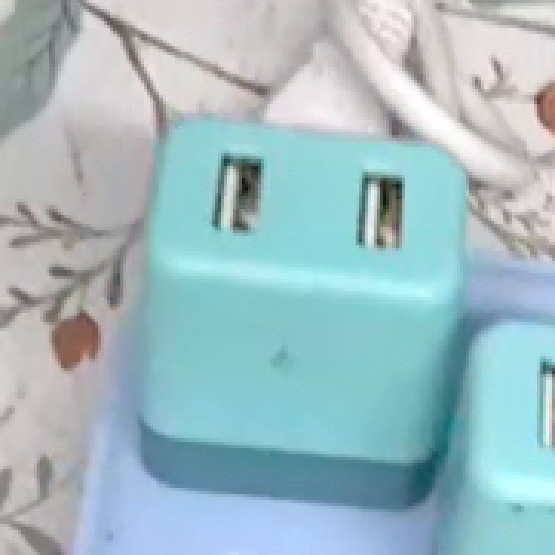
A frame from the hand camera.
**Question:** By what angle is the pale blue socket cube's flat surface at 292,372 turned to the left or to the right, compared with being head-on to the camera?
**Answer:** To the left by 8°

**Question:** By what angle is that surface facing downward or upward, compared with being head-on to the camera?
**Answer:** Downward by 48°

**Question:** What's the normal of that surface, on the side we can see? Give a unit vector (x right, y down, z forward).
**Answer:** [-0.10, 0.71, -0.69]

